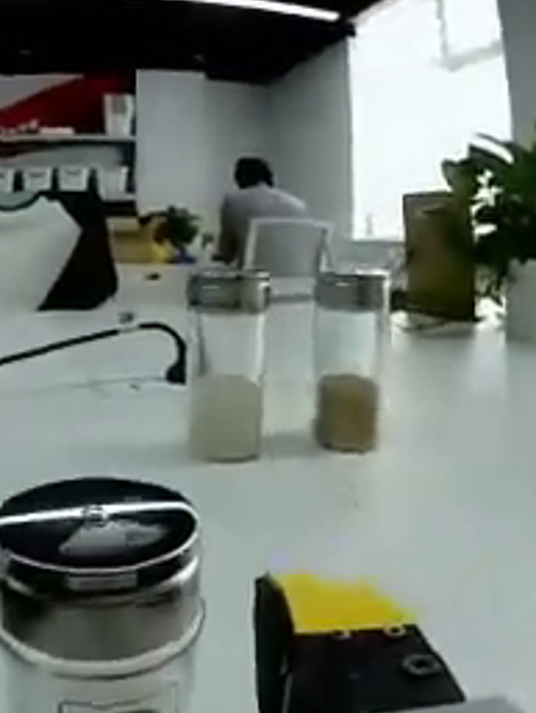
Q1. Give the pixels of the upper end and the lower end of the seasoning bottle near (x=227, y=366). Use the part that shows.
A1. (x=229, y=269) and (x=223, y=461)

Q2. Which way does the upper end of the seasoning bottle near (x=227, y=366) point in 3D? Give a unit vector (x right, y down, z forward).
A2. (0.04, -0.98, -0.19)

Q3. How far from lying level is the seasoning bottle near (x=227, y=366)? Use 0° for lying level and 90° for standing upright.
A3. 90 degrees

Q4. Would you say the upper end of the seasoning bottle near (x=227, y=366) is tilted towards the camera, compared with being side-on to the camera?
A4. Yes

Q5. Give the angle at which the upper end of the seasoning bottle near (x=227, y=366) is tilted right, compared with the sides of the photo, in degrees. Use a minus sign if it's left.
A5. 2

